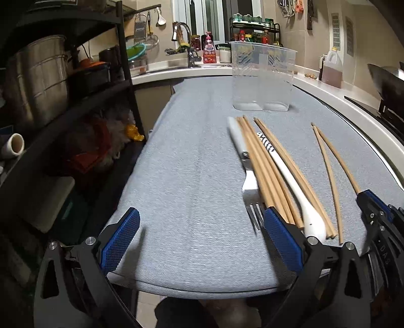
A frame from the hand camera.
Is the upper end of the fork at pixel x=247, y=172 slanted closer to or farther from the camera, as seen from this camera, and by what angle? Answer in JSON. {"direction": "farther", "degrees": 48}
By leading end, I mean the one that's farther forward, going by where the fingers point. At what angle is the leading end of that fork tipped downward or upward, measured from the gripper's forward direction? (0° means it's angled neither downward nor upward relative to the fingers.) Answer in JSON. {"direction": "up", "degrees": 29}
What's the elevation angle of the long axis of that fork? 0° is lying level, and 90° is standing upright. 4°.
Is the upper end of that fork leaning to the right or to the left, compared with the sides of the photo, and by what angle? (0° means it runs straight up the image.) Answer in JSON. {"direction": "left", "degrees": 14}
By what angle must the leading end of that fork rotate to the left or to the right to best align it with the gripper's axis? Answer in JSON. {"turn": "left", "degrees": 1}
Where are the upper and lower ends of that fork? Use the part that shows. x=231, y=116 and x=259, y=229
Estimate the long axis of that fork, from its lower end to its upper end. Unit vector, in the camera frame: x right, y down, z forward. (0.01, -0.69, 0.72)
